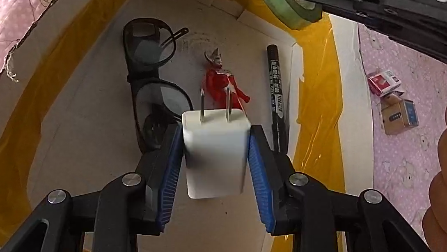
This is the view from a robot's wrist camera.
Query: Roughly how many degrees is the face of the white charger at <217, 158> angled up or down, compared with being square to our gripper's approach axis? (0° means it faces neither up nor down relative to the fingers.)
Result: Down by 6 deg.
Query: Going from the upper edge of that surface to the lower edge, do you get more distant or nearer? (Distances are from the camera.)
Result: More distant.
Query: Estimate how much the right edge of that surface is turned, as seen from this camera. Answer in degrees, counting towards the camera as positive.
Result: -5
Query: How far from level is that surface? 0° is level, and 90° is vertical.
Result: 51 deg.
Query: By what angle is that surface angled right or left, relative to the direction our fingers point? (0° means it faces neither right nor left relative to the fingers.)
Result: Right by 2 deg.
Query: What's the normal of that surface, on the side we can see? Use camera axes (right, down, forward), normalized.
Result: (0.09, 0.57, -0.82)
